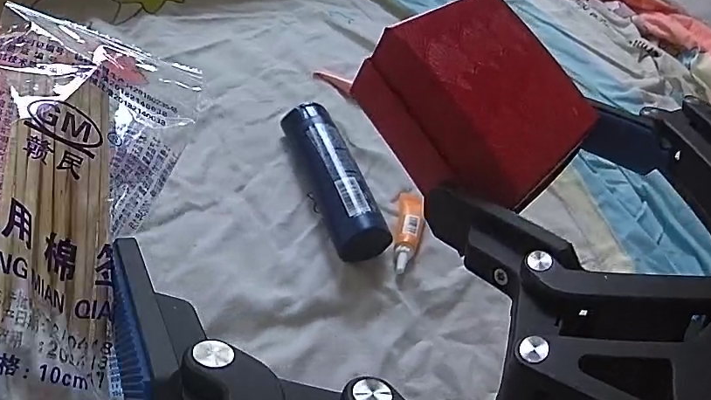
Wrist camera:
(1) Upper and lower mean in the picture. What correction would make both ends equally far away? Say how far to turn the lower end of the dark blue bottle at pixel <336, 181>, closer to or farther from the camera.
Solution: Turn it 41° farther from the camera
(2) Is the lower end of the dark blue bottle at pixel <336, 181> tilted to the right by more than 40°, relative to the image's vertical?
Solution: No
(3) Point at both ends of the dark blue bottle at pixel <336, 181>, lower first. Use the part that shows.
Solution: <371, 258> and <297, 106>
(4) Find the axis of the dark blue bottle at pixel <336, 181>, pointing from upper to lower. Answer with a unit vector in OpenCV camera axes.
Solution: [0.37, 0.71, -0.60]
